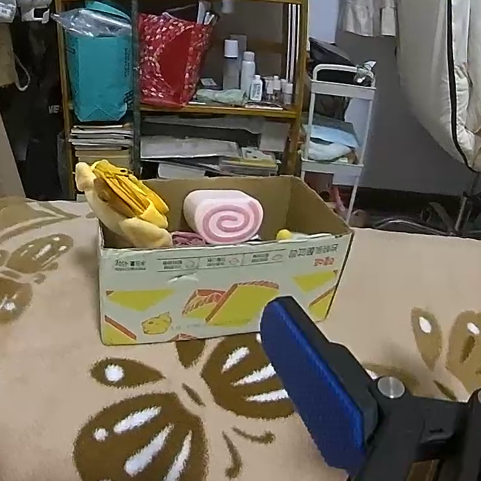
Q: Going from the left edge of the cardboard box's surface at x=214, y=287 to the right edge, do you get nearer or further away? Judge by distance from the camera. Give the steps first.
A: Normal (right, down, forward): [0.33, 0.54, -0.77]
Result: further away
